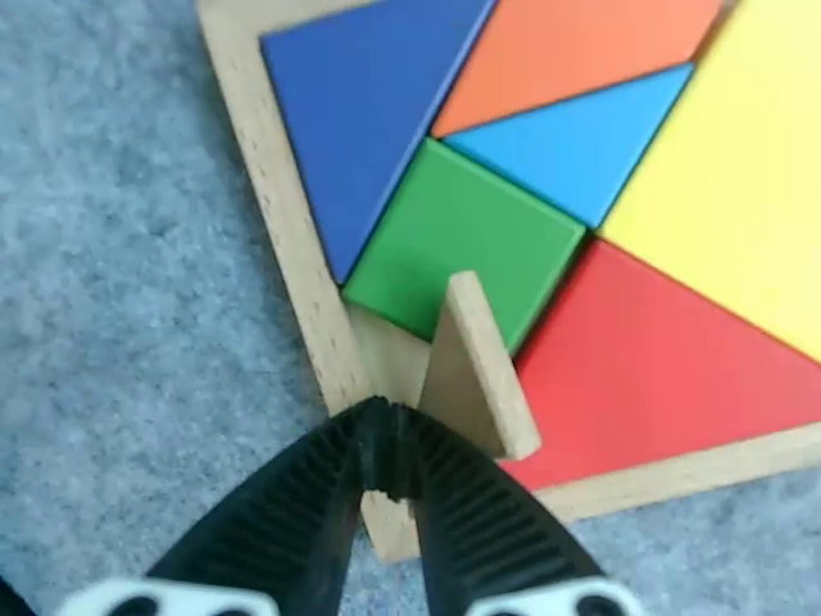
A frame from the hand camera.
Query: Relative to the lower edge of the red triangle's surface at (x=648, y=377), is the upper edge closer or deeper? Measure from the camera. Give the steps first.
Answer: Normal (right, down, forward): (-0.03, 0.23, -0.97)
Result: Closer
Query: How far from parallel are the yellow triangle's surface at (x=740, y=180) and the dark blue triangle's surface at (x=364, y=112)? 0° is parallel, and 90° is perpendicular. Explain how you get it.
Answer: Normal (right, down, forward): (-0.03, 0.20, -0.98)
Other normal: (-0.05, 0.20, -0.98)
Result: 1°
